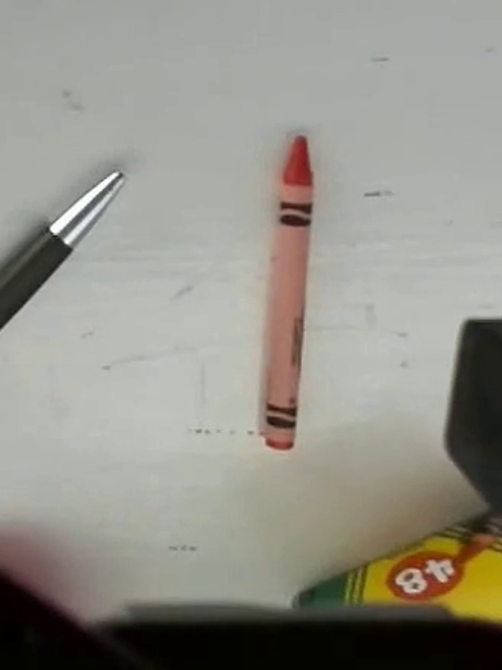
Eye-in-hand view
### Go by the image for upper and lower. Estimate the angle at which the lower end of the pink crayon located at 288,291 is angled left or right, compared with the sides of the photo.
left by 4°

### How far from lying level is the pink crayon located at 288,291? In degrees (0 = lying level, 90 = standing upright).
2°

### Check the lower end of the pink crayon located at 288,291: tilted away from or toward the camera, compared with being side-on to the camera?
away

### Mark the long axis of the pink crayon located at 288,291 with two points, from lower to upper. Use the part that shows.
277,449 and 299,135

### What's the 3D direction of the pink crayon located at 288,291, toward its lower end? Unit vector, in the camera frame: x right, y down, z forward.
[-0.07, 0.96, 0.26]

